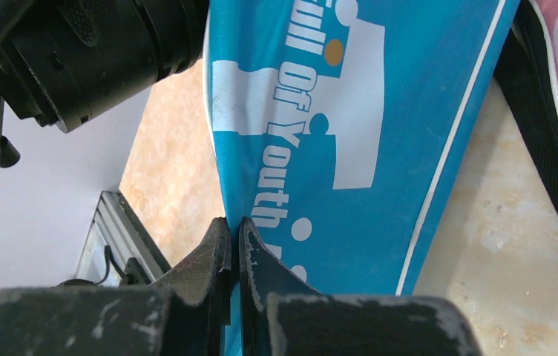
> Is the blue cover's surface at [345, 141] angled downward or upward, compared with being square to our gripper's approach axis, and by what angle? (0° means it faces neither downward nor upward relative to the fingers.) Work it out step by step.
Normal (right, down, forward): x=0.48, y=0.19, z=-0.85
Fingers: x=-0.07, y=-0.76, z=0.65
Result: 38 degrees upward.
